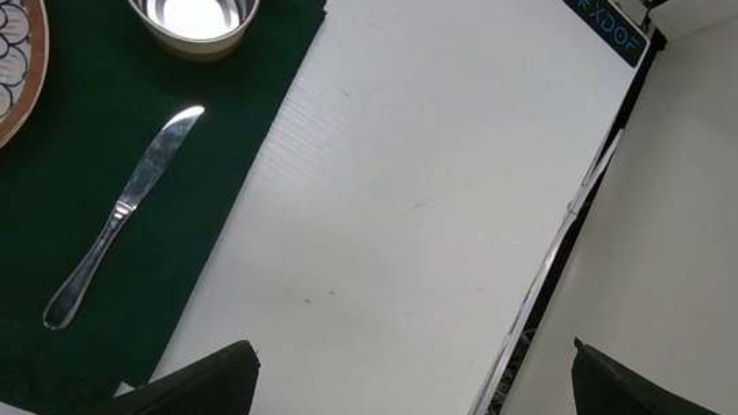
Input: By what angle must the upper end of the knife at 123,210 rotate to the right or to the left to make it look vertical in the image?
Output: Turn it left by 33°.
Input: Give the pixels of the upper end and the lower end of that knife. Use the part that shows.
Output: 193,101 and 48,327
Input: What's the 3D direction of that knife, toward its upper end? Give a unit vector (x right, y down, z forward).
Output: [0.50, -0.84, 0.19]
